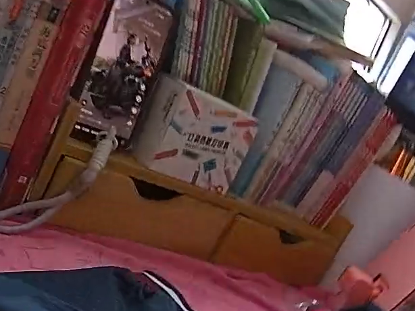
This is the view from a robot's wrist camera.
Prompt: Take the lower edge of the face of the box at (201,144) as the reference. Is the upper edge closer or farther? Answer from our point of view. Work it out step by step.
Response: Normal (right, down, forward): (0.53, 0.38, -0.76)
Result: Closer

